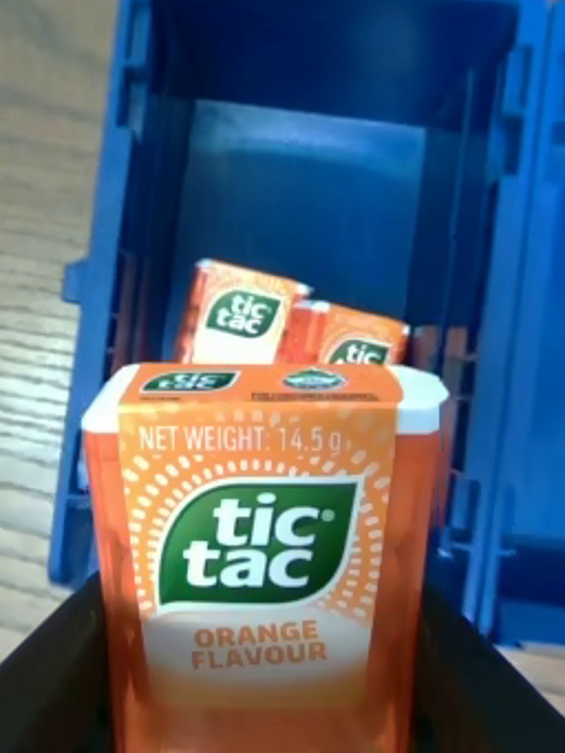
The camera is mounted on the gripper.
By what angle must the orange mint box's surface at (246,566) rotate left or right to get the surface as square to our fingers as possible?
turn it left by 6°

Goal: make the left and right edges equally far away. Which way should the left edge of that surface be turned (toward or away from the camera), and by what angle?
turn it away from the camera by 2°

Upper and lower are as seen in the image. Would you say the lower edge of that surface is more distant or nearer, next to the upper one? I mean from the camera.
more distant

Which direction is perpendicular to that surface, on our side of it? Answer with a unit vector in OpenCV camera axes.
(0.08, 0.24, -0.97)

